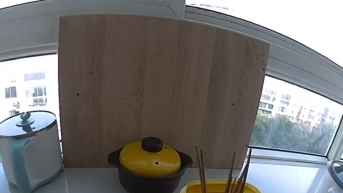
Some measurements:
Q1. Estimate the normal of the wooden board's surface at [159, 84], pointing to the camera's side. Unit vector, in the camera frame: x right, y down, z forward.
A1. (0.23, 0.20, -0.95)

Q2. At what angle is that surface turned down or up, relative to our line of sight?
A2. Down by 8°

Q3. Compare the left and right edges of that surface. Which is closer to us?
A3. Left

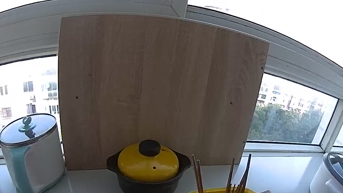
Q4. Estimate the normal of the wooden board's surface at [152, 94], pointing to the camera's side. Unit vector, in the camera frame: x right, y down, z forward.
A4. (0.22, 0.23, -0.95)

